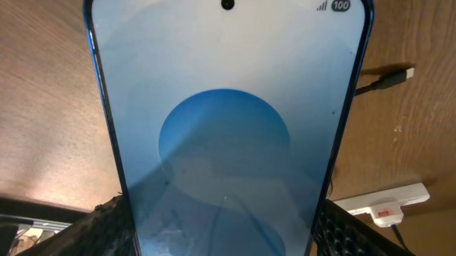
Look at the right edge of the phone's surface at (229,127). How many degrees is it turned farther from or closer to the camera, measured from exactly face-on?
closer to the camera by 2°
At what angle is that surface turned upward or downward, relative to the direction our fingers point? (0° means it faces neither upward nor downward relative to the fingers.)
upward by 3°
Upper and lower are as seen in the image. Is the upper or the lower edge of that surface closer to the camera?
the upper edge
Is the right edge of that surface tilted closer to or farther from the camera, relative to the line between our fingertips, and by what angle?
closer to the camera by 2°
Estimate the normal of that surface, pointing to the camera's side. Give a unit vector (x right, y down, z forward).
(-0.03, 0.39, -0.92)
